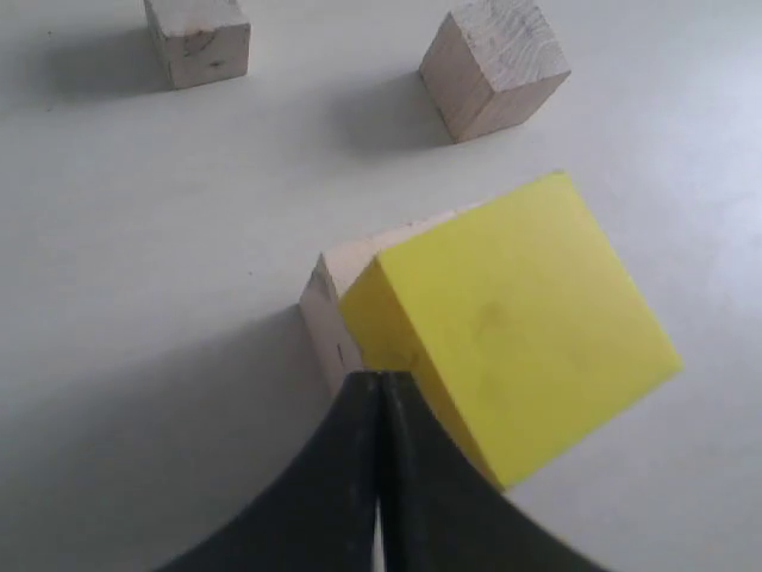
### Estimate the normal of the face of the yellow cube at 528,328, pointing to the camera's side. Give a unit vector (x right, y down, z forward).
[0.22, -0.28, -0.93]

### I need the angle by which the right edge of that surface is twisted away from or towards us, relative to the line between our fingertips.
Away by 12°.

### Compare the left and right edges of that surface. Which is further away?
Right.

